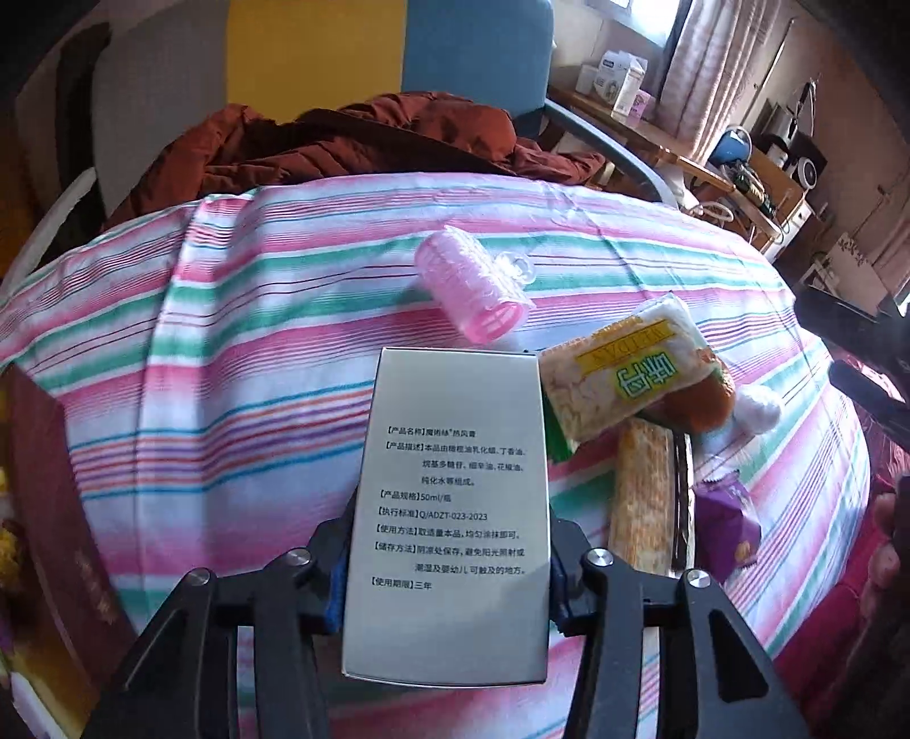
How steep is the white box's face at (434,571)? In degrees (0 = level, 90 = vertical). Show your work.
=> Normal (right, down, forward): [0.05, -0.62, -0.78]
Up: [0.19, -0.54, -0.82]
Result: 9 degrees
